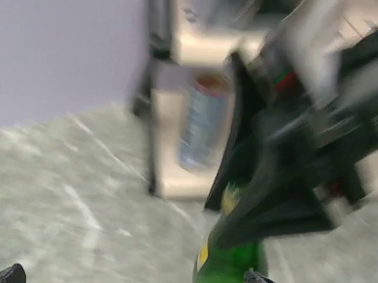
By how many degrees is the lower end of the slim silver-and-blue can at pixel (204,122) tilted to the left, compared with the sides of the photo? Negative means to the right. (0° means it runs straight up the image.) 12
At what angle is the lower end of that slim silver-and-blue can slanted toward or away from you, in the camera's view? Away from me by 33 degrees
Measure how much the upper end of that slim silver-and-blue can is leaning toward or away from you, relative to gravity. Away from me by 1 degree
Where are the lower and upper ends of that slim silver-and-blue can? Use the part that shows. (194,170) and (214,71)
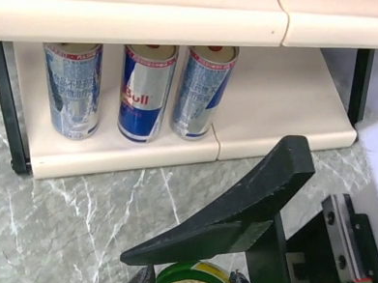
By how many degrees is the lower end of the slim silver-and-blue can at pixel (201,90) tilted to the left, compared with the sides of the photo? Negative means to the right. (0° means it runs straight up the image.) 20
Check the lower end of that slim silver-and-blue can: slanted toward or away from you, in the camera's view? Away from me
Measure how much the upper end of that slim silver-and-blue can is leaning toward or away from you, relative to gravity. Away from me by 3 degrees
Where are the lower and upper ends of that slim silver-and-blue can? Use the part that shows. (184,138) and (219,39)
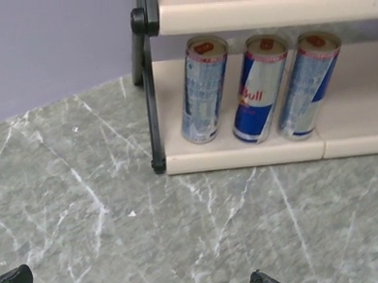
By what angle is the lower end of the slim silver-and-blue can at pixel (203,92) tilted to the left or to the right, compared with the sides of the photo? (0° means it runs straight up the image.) To the left by 5 degrees
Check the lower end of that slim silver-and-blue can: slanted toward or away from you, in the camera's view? Away from me
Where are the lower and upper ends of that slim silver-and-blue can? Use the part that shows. (199,143) and (208,36)
